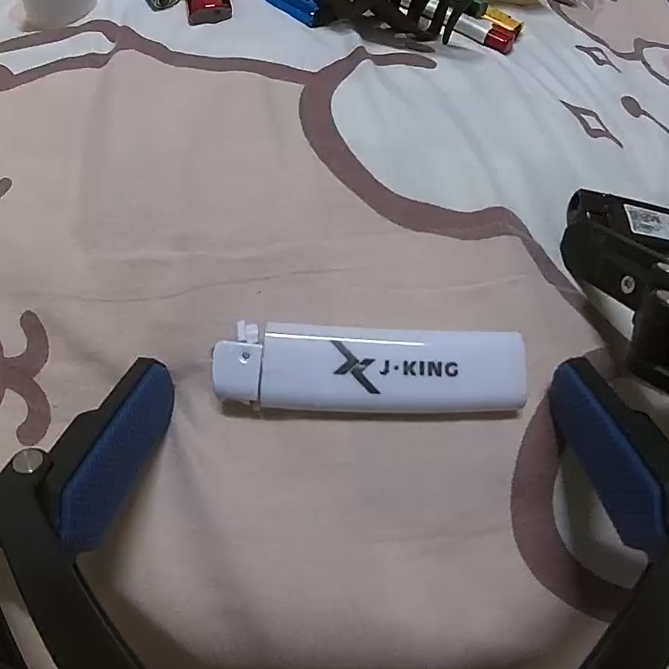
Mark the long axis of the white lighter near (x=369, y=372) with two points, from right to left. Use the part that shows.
(x=525, y=367) and (x=212, y=366)
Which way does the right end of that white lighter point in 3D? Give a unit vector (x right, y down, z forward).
x=1.00, y=0.02, z=0.07
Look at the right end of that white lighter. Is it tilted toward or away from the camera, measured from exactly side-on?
away
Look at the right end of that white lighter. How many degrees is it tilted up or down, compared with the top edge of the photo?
0°
